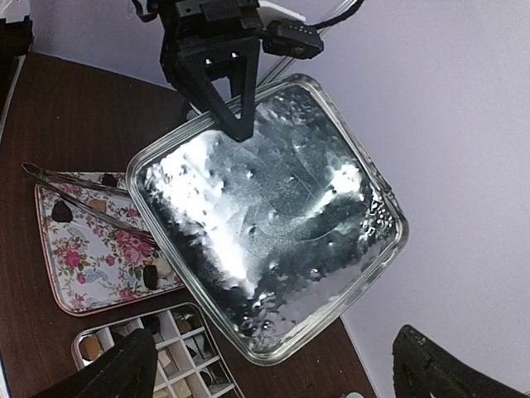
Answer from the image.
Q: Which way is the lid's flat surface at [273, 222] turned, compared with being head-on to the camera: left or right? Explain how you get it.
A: Normal (right, down, forward): (0.27, -0.19, -0.94)
Result: Right.
